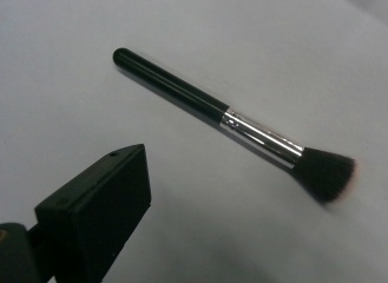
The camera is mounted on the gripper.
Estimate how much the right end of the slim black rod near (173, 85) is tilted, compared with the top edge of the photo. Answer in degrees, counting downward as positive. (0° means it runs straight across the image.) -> 30
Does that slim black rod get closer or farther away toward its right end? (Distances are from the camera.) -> closer
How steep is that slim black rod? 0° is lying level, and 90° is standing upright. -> 1°
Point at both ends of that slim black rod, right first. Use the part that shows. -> (223, 115) and (114, 51)
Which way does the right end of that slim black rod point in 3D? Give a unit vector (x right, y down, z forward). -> x=0.82, y=0.50, z=-0.26
